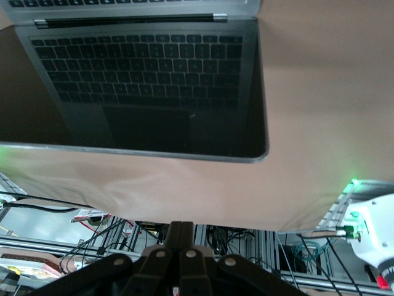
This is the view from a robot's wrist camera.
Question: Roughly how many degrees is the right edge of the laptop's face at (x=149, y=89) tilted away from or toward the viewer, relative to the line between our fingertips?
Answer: toward by 4°

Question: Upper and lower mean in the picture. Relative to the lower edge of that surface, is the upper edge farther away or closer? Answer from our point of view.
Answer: farther away

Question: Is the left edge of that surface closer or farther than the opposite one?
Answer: farther

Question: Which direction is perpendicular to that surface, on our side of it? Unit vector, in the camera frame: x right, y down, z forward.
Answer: (-0.08, -0.69, -0.72)

